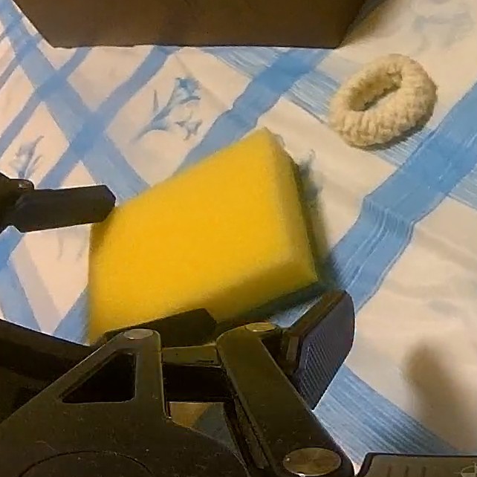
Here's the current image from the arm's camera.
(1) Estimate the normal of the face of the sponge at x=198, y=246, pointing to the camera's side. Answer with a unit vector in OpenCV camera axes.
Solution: x=-0.51, y=-0.42, z=-0.75
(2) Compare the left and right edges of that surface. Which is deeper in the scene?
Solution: The left edge
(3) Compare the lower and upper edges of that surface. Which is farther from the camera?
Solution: The upper edge
